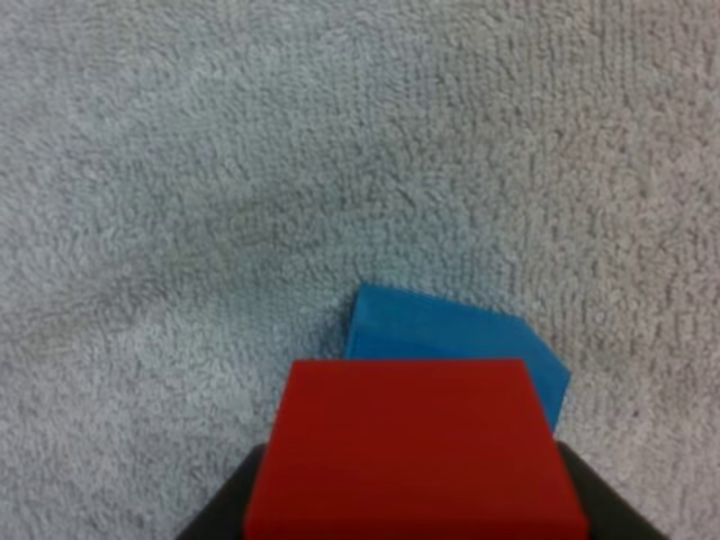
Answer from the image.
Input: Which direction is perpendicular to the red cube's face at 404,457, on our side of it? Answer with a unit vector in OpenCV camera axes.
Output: (-0.02, -0.93, -0.37)
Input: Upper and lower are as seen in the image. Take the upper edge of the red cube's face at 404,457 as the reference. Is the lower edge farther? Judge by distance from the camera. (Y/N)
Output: N
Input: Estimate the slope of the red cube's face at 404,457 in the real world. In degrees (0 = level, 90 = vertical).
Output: 83°
